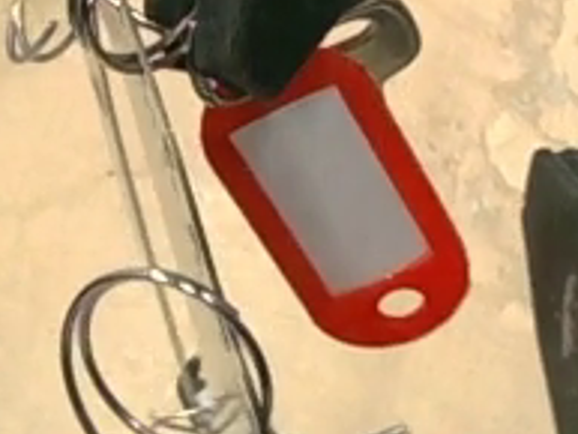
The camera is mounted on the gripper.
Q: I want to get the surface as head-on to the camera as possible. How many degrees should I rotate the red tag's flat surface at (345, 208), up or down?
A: turn it up by 33 degrees
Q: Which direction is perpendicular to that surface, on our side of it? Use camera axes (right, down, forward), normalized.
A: x=0.07, y=0.55, z=-0.84
